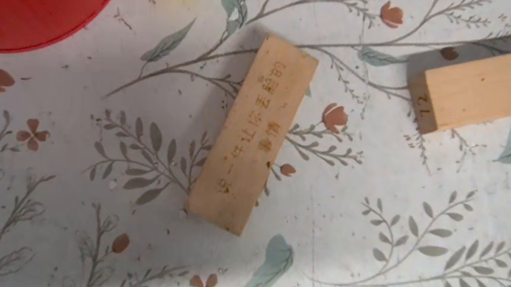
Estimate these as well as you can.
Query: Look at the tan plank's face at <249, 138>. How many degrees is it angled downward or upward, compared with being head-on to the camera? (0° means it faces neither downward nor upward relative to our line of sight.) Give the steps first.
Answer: Normal (right, down, forward): x=0.13, y=-0.12, z=-0.98
Result: up by 8 degrees
